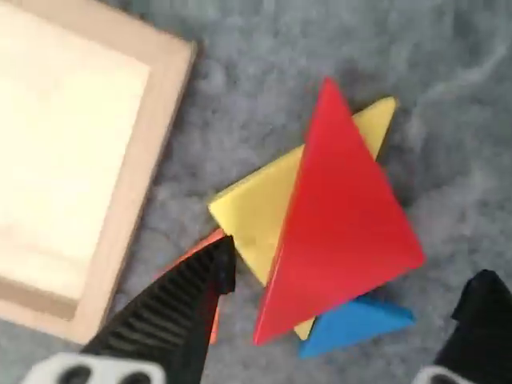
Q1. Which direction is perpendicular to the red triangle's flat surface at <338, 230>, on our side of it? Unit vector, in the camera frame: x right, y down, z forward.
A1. x=0.02, y=0.36, z=-0.93

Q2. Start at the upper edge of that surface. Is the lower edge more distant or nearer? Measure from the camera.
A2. more distant

